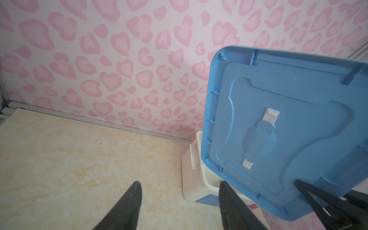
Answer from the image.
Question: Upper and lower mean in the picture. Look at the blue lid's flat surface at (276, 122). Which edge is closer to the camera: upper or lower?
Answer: Upper.

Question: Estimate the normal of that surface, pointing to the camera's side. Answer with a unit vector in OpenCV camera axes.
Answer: x=-0.61, y=0.46, z=-0.65

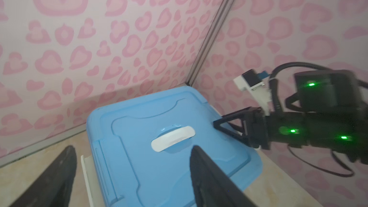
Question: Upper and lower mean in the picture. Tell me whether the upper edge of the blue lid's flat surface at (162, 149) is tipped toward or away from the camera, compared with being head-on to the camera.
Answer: Away.

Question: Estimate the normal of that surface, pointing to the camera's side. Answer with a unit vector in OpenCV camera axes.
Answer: x=0.38, y=-0.67, z=-0.64

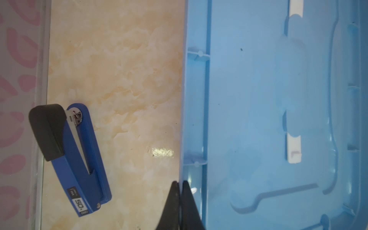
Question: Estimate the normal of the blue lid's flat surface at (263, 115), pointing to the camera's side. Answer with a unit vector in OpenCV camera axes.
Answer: x=0.29, y=0.00, z=-0.96

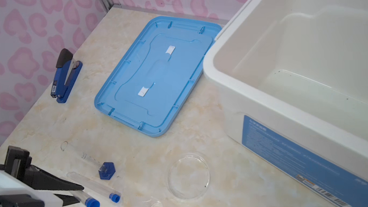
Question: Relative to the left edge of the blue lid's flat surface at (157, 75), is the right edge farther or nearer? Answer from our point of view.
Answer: Nearer.

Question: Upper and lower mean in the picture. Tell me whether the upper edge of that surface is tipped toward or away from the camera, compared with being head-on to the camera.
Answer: Away.

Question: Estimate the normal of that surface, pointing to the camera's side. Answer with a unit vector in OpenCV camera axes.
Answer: x=-0.21, y=-0.60, z=-0.77

